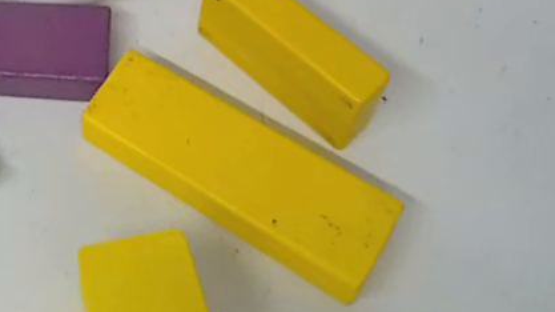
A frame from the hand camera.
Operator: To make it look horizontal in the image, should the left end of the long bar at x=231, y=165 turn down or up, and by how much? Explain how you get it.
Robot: Ends: left x=100, y=84; right x=380, y=258
Result: turn it 32 degrees down
